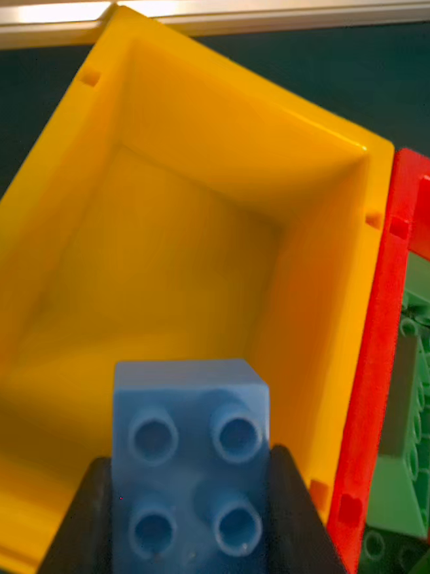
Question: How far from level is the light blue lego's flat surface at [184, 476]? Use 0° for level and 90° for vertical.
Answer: 18 degrees.

